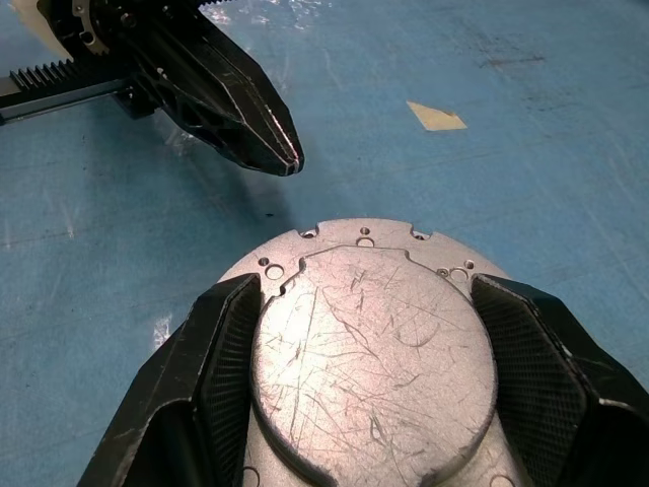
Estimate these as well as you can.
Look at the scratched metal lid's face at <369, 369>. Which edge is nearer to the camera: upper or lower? the lower edge
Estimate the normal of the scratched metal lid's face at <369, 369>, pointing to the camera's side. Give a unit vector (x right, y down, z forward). (0.00, -0.68, -0.73)
